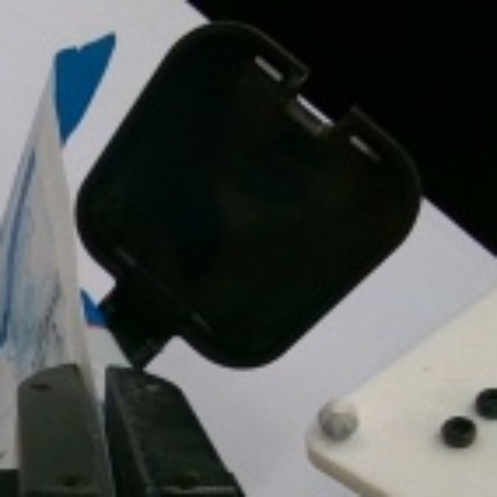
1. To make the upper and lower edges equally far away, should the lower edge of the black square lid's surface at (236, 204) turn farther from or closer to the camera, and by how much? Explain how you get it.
Normal (right, down, forward): (-0.27, 0.28, -0.92)
Result: turn it closer to the camera by 14 deg
